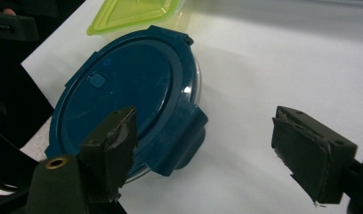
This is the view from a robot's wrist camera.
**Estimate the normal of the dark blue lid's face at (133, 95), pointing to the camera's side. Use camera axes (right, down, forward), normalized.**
x=-0.41, y=-0.44, z=-0.80

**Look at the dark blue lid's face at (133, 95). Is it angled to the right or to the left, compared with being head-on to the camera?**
left

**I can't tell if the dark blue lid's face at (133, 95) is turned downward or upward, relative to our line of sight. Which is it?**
up

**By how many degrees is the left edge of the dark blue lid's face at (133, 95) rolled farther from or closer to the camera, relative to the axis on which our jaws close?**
23° farther

